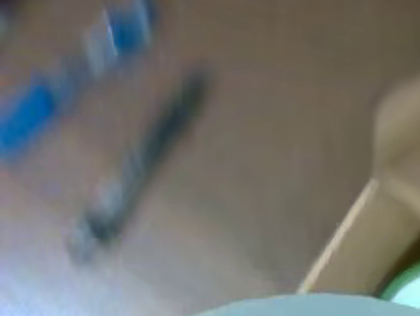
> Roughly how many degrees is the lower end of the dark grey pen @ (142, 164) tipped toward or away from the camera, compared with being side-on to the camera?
away by 4 degrees
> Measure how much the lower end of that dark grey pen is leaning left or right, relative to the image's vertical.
left by 35 degrees
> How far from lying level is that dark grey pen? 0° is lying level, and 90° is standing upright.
0 degrees
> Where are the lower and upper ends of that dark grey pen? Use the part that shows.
(75, 260) and (206, 72)
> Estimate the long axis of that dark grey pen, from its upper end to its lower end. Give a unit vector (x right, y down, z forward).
x=-0.54, y=0.84, z=0.02
